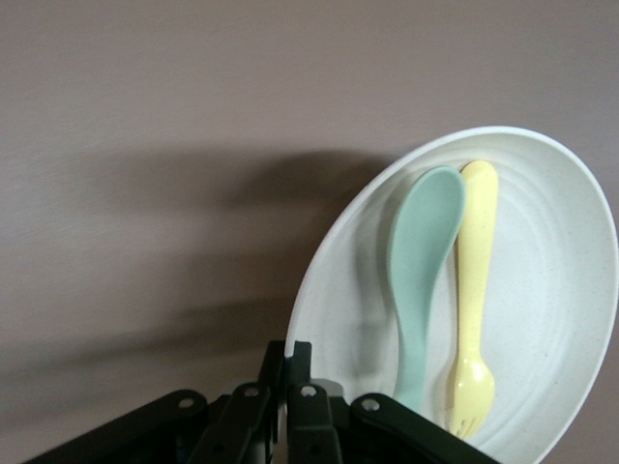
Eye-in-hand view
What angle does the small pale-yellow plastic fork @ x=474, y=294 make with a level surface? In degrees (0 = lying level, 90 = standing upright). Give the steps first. Ends: upper x=478, y=160; lower x=468, y=440
Axis, lower to upper (right, down, forward): x=-0.08, y=-0.97, z=-0.25
Up: x=0.33, y=0.10, z=-0.94
Result: 6°
